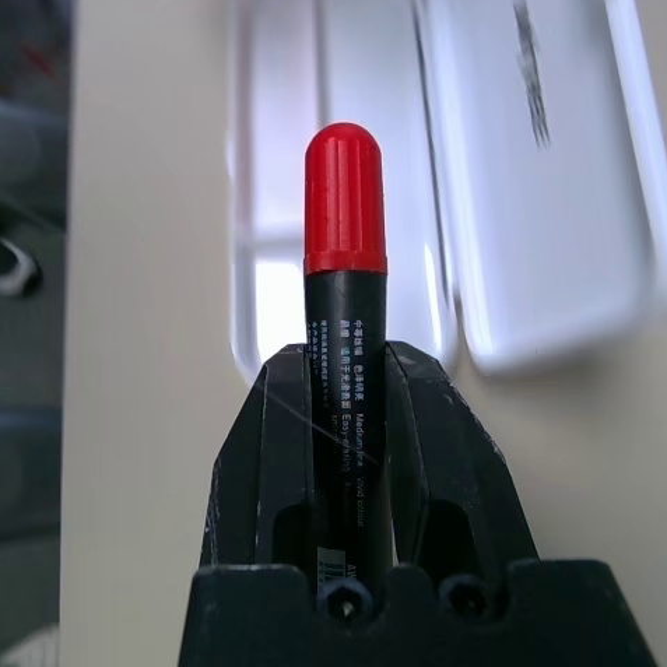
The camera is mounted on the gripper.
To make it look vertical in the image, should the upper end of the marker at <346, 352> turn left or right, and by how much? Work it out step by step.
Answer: Ends: upper <340, 123>; lower <352, 589>
Result: turn it 1 deg right
